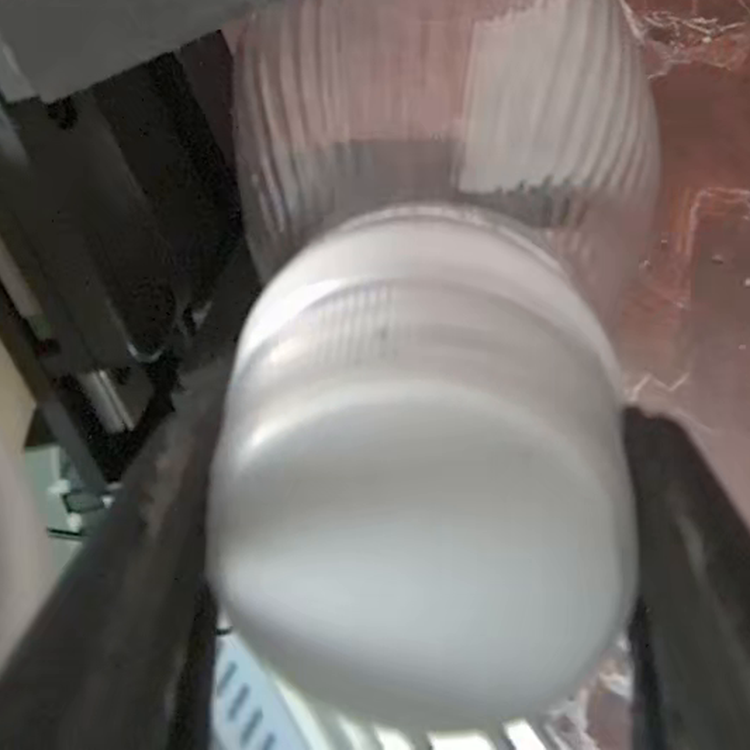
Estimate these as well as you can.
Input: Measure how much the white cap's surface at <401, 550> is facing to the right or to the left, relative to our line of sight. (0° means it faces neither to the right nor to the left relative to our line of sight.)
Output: left by 4 degrees
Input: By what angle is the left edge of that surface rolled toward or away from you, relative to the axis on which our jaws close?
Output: away by 2 degrees
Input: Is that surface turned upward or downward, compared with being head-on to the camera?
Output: down
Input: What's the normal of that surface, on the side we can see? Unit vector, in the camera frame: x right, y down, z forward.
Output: [-0.08, 0.54, -0.84]
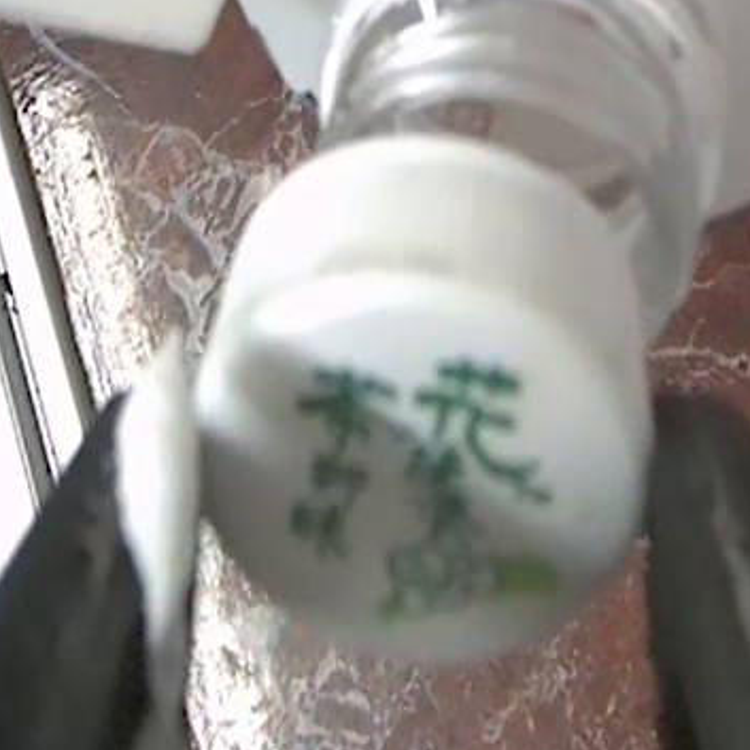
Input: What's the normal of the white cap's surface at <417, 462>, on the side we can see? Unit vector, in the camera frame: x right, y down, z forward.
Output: [-0.17, 0.64, -0.75]
